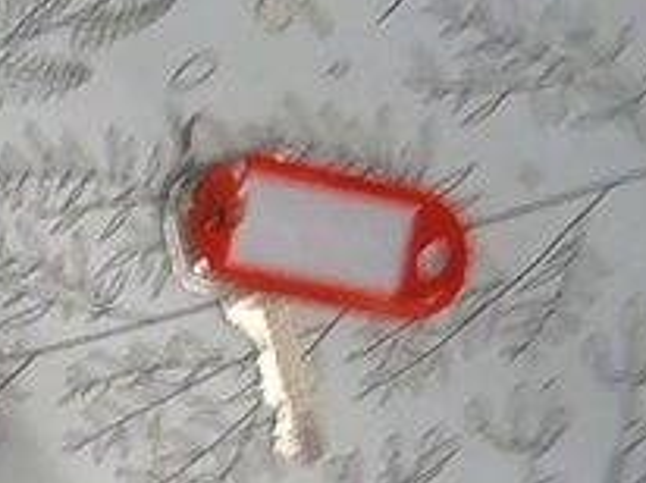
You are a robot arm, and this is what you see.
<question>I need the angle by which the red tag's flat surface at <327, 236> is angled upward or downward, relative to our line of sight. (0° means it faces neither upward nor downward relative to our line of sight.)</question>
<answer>1 degree up.</answer>
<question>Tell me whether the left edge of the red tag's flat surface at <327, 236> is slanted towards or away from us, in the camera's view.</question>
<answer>Towards.</answer>
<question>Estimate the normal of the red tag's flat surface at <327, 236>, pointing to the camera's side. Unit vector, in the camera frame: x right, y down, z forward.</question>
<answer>x=0.38, y=-0.01, z=-0.93</answer>
